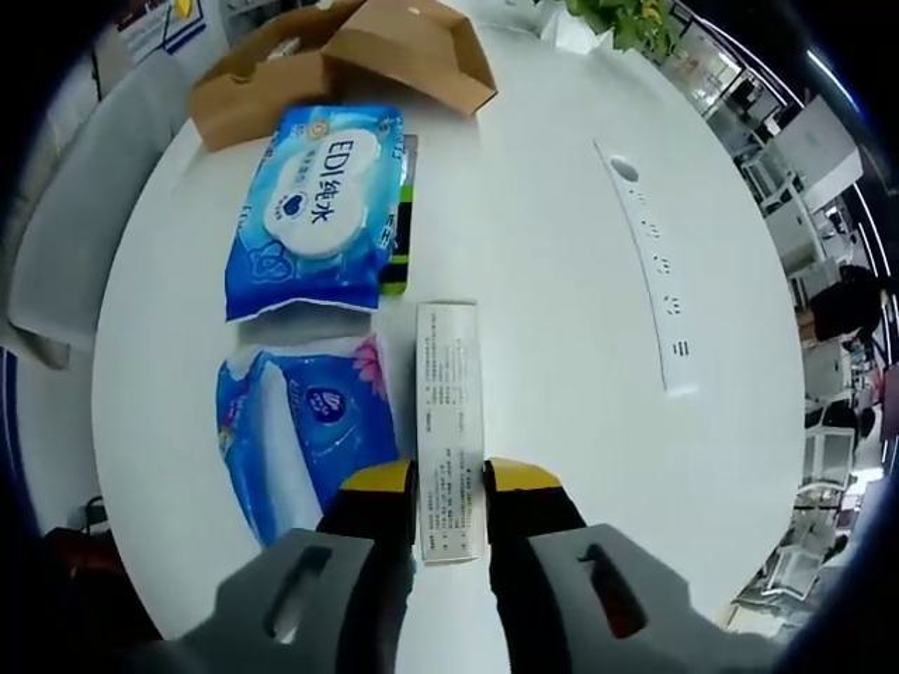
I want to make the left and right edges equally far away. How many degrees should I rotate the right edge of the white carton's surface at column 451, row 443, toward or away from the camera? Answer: Turn it toward the camera by 8°
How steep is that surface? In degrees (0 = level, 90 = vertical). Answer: 0°
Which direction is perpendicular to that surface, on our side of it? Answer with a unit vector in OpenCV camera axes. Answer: x=0.14, y=-0.23, z=-0.96
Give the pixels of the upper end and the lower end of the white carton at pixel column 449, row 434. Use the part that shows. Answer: column 446, row 303 and column 453, row 563
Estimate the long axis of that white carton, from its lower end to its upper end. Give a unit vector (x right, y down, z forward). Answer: x=-0.03, y=-0.97, z=0.23
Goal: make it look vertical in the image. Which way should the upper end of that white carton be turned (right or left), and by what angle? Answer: Turn it right by 2°
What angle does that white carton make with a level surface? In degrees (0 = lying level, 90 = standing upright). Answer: 0°
